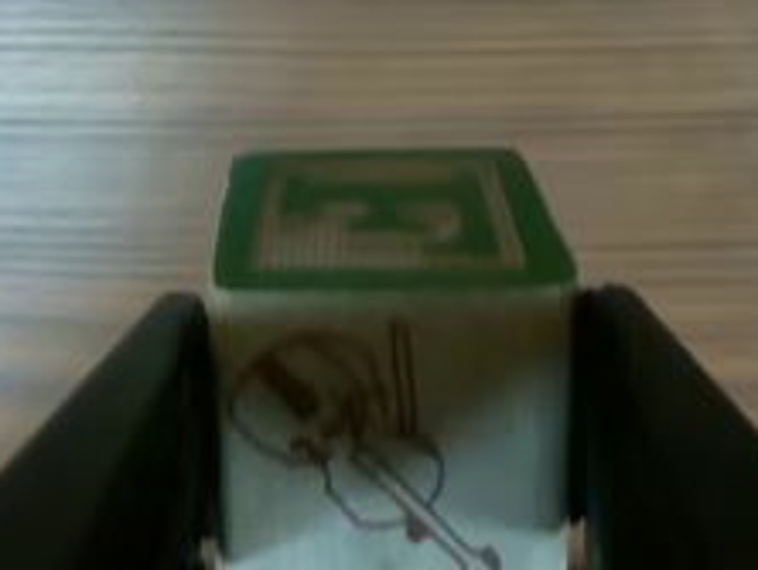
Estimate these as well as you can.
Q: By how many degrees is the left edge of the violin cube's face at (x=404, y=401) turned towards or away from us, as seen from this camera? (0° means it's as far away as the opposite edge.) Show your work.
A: Normal (right, down, forward): [0.00, 0.47, -0.89]
Result: 2 degrees towards
